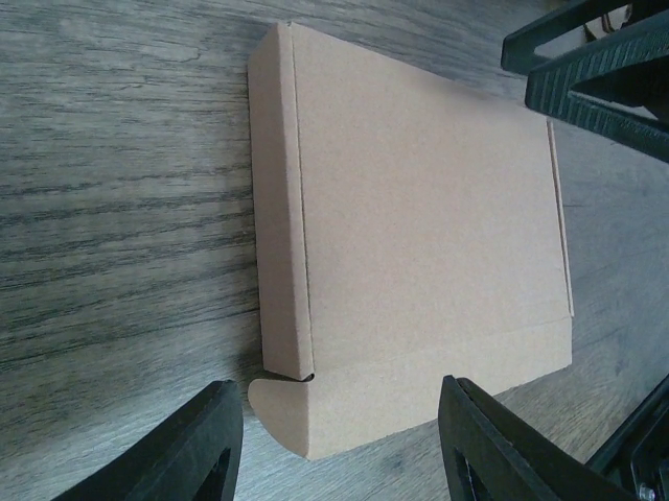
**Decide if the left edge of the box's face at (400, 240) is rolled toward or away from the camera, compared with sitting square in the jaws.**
toward

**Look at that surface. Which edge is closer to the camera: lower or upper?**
lower

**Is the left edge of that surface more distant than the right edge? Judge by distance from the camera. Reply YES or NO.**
NO

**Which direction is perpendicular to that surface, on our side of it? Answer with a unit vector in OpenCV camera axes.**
[0.56, -0.11, -0.82]

